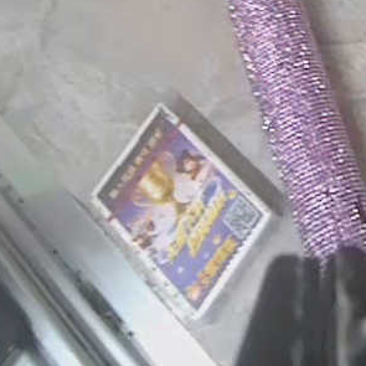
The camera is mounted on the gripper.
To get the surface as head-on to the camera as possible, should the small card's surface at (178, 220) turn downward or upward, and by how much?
Turn it 7 deg down.

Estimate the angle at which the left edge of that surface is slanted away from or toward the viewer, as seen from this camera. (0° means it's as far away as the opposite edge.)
25 deg away.

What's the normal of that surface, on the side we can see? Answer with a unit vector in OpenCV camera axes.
[-0.42, -0.13, -0.90]

